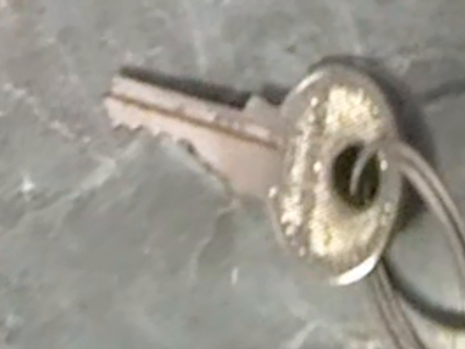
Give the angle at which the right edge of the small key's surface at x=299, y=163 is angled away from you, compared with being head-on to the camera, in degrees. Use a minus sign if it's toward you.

-41

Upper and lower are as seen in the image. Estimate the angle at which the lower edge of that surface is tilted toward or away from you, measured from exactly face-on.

Away from me by 2 degrees.

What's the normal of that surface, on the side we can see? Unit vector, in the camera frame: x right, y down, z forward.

(-0.69, 0.03, -0.72)

